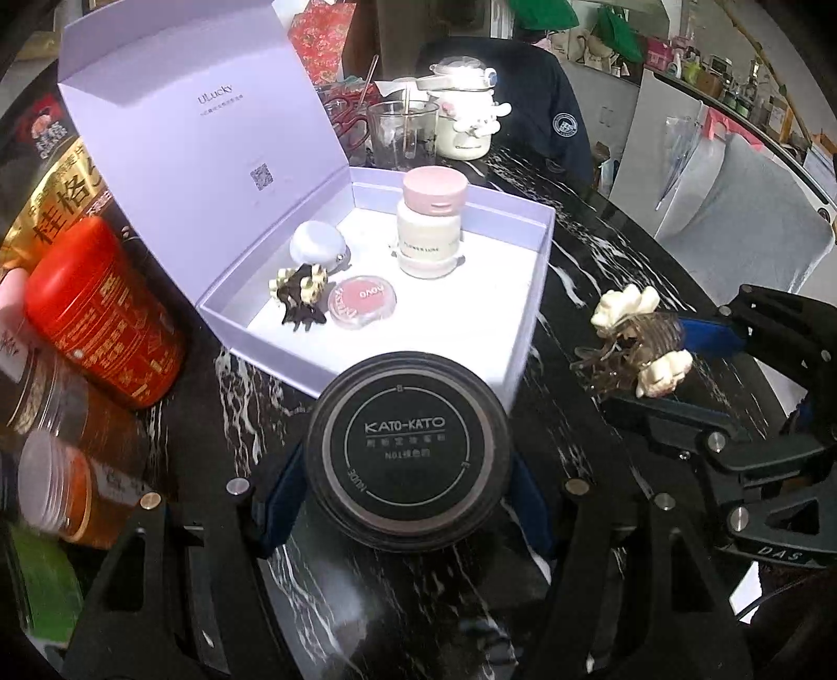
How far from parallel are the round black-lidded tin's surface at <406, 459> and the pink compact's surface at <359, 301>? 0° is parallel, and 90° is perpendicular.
2°
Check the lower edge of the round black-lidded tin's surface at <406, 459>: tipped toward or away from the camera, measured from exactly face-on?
Toward
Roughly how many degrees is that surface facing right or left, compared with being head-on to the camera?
0°
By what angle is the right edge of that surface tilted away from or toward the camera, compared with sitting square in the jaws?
Toward by 1°
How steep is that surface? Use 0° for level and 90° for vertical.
6°
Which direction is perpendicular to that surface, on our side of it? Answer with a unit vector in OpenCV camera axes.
[0.03, -0.49, -0.87]
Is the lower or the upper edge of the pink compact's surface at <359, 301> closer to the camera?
Lower
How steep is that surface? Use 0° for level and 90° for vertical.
4°
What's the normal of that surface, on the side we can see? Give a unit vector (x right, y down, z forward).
[0.03, -0.52, -0.85]
